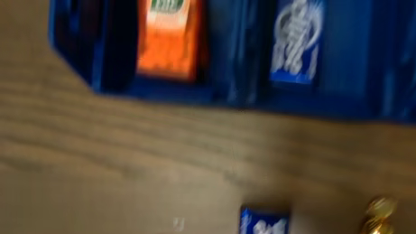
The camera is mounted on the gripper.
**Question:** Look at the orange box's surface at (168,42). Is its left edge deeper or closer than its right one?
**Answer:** deeper

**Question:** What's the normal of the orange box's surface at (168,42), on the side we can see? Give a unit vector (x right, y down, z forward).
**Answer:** (-0.27, 0.09, -0.96)

